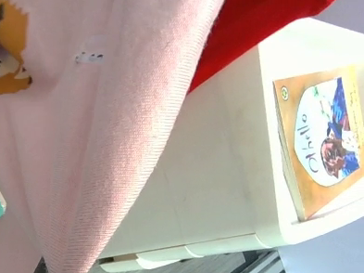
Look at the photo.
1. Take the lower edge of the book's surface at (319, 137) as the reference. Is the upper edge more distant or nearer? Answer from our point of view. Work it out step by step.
Normal (right, down, forward): (0.77, -0.23, -0.59)
Result: more distant
